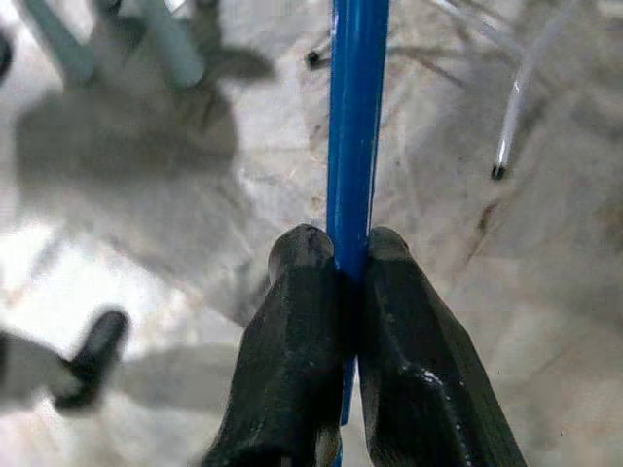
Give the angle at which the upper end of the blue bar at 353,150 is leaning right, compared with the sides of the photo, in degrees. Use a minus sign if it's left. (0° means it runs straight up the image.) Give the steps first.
Ends: upper 361,0; lower 346,283
Result: 3
